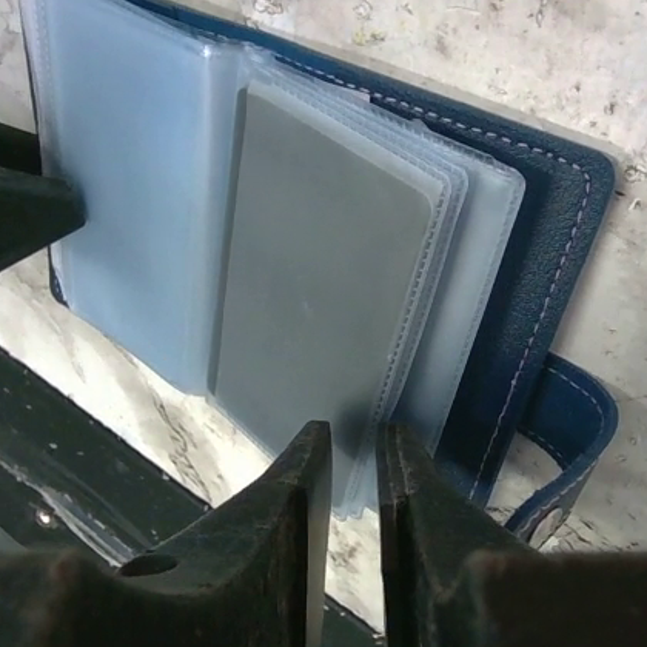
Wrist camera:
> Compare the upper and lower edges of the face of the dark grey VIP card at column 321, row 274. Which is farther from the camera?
lower
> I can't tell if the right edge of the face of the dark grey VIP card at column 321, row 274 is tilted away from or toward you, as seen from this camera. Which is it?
toward
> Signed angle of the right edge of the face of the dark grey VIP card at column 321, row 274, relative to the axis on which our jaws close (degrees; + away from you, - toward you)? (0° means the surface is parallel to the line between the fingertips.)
-39
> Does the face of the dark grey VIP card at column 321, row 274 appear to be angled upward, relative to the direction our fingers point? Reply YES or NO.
YES
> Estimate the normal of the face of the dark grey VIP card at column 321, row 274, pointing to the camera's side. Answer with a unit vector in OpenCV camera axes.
x=-0.68, y=0.31, z=-0.67
